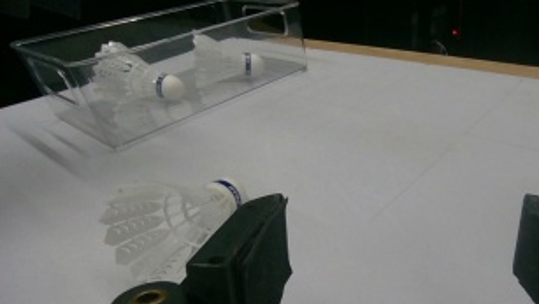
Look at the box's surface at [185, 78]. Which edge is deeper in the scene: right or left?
The right edge.
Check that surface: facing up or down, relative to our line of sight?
Down.
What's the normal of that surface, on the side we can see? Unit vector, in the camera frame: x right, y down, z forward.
[0.64, 0.38, -0.67]
